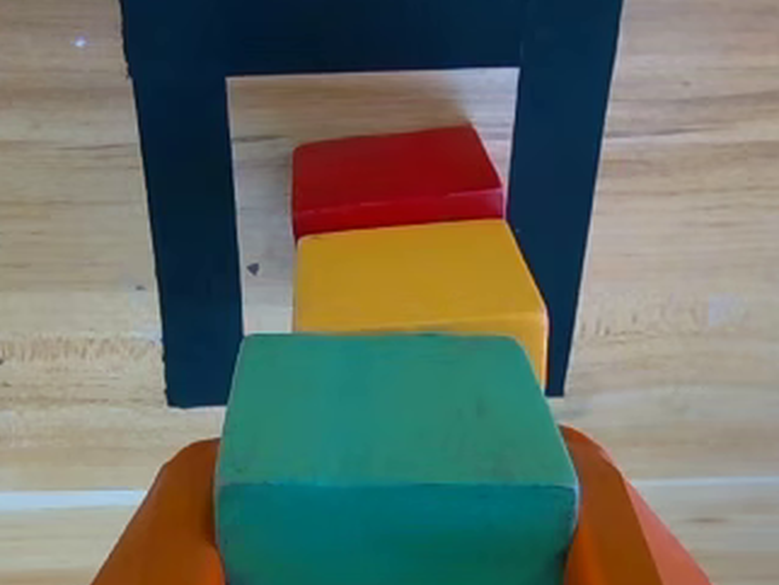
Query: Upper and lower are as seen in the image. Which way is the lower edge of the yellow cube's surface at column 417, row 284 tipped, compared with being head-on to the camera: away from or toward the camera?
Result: Toward.
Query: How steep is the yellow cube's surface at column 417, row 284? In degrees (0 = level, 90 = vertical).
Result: 85°.
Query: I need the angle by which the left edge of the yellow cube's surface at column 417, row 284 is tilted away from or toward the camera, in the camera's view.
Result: 4° away.
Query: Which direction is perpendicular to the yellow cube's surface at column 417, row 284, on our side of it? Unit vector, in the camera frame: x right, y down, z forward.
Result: x=-0.06, y=-0.86, z=-0.51
